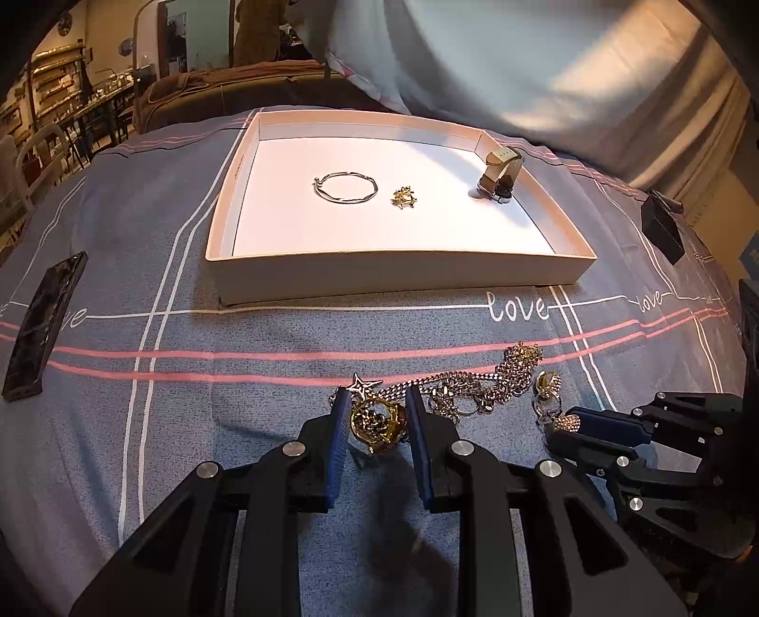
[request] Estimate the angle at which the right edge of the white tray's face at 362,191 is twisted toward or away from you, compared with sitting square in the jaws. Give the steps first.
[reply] Normal (right, down, forward): x=0.17, y=-0.55, z=-0.82
Line between the fingertips: x=1.00, y=0.01, z=0.01
Result: 9 degrees away from me
